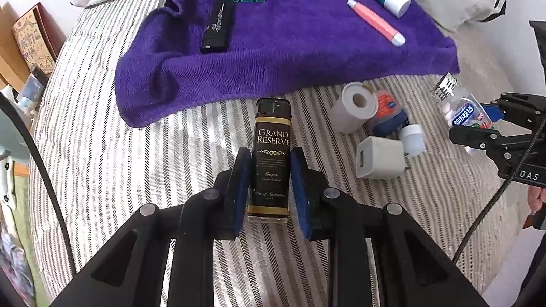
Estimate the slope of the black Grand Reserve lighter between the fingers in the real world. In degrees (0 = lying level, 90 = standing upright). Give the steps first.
Ends: upper [276, 98]; lower [266, 219]
Axis, lower to upper (right, down, forward): [0.07, -0.96, 0.27]
Up: [0.09, -0.27, -0.96]
Result: 1°
